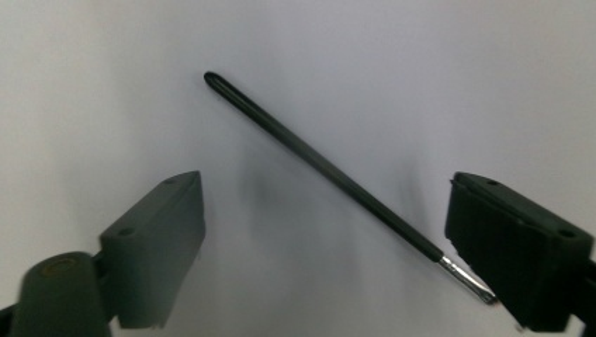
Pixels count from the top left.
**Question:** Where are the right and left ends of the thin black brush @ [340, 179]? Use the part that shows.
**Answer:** [496, 301] and [205, 73]

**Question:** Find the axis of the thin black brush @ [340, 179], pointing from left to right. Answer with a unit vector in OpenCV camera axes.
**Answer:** (0.79, 0.61, 0.12)

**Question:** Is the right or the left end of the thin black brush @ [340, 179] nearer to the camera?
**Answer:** The left end.

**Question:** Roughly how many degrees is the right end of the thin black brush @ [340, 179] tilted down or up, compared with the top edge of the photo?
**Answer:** 38° down.

